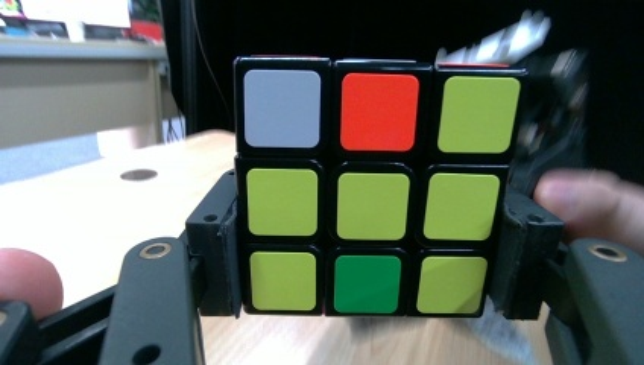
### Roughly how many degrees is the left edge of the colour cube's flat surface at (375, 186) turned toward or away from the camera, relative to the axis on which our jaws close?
away by 2°

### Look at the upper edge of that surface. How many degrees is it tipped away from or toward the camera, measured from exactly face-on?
toward by 16°

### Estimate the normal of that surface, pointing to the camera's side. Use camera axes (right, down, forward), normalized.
(-0.03, 0.26, -0.97)

